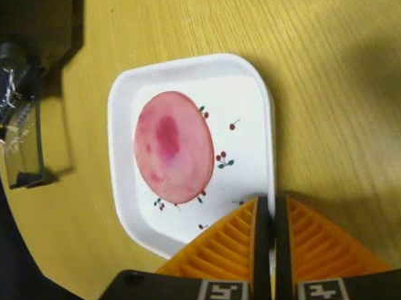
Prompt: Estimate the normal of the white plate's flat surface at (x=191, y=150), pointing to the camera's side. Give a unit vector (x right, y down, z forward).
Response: [-0.64, 0.14, -0.76]

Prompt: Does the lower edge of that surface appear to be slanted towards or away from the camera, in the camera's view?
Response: Away

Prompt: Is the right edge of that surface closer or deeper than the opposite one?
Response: Closer

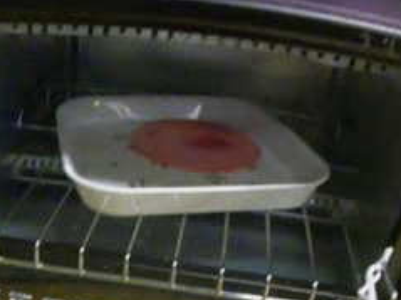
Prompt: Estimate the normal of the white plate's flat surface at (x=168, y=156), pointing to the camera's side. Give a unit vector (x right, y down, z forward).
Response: [0.12, -0.90, -0.43]

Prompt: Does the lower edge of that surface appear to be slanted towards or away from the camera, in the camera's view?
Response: Towards

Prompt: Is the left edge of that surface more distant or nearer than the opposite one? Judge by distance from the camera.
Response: Nearer

